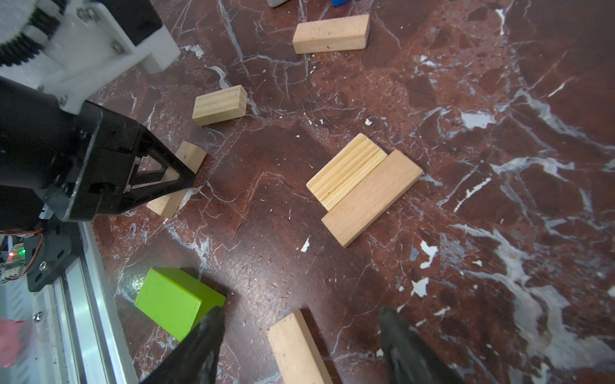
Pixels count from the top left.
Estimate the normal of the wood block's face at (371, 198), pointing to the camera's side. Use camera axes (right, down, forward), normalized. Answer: (-0.27, -0.32, -0.91)
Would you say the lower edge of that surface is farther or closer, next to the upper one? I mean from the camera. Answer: closer
